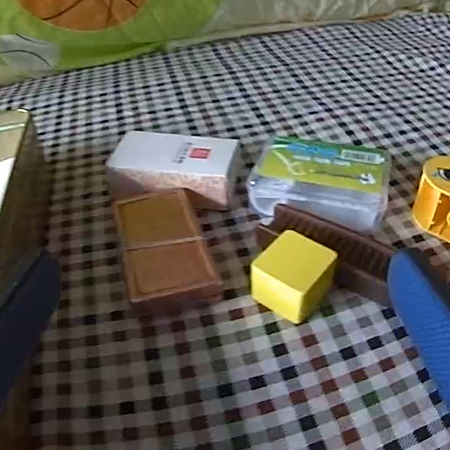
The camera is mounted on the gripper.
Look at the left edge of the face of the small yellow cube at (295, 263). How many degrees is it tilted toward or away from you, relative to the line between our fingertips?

Away from me by 4 degrees

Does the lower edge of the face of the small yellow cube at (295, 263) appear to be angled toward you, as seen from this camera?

Yes

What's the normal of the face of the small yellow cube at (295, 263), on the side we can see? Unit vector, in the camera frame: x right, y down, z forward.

[-0.05, -0.72, -0.69]

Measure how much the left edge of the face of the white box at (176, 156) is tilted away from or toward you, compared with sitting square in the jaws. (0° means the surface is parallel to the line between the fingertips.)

Away from me by 4 degrees

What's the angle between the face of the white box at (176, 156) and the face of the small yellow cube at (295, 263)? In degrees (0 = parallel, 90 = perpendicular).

1 degree

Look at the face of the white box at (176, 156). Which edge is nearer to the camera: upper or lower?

The lower edge

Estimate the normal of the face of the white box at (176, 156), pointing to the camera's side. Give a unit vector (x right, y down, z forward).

[-0.05, -0.71, -0.71]

